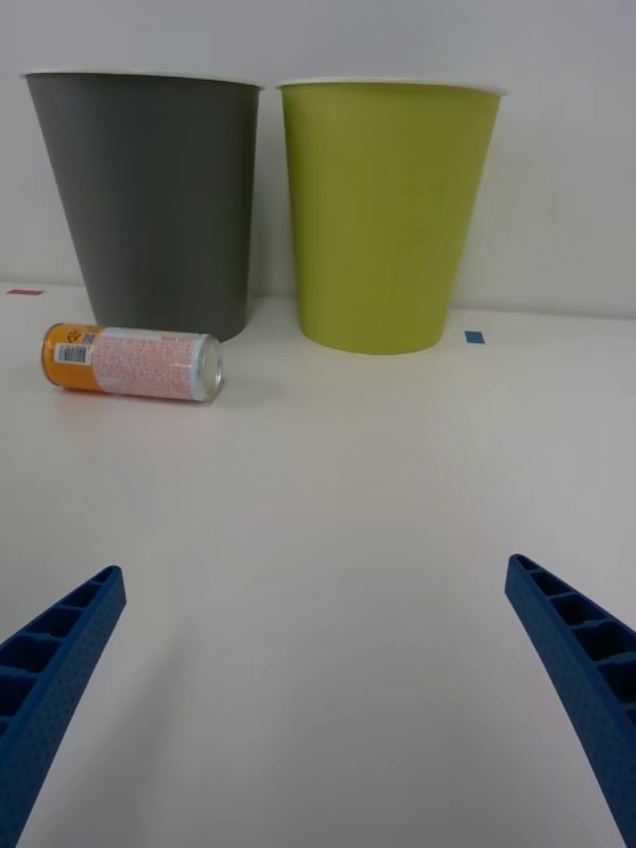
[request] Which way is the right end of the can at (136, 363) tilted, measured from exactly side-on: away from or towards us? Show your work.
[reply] Ends: right (222, 372); left (42, 354)
Axis, left to right (right, down, forward): x=0.99, y=0.11, z=-0.11
Result: Towards.
